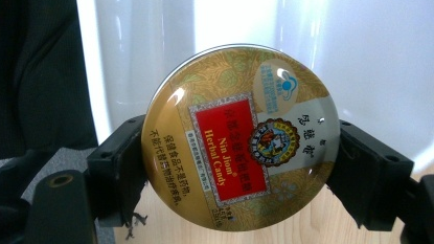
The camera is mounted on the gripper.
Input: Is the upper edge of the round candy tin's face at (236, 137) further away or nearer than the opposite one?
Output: nearer
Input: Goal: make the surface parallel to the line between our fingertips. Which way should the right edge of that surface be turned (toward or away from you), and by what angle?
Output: turn it 1° toward me
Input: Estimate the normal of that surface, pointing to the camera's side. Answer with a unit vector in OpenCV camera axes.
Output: (0.05, 0.29, -0.96)
